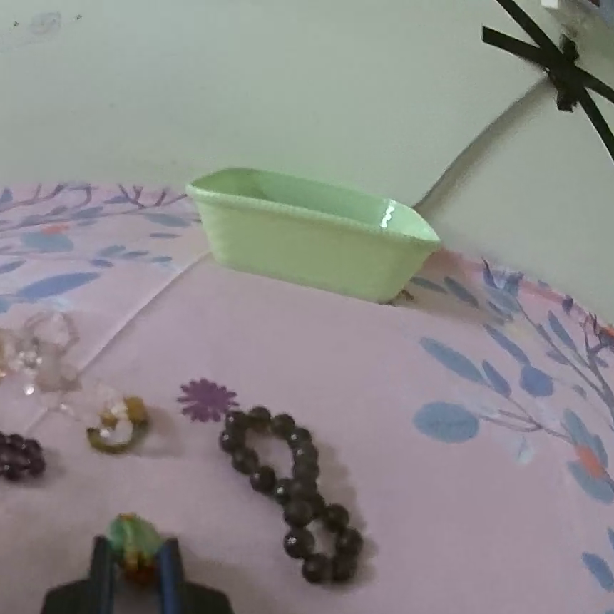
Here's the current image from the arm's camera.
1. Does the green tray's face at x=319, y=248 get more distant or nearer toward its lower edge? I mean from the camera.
more distant
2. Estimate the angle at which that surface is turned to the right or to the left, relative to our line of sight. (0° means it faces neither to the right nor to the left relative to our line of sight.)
left by 6°
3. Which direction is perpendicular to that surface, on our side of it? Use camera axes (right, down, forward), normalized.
(-0.12, 0.62, -0.77)
